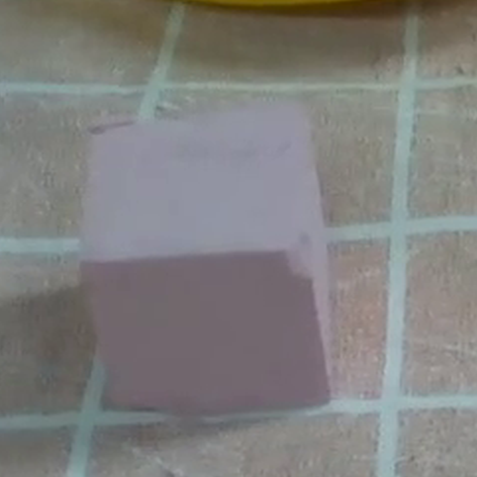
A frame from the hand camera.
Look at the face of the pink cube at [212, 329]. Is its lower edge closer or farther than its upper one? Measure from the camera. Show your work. Normal (right, down, forward): x=-0.08, y=0.67, z=-0.74
Result: farther
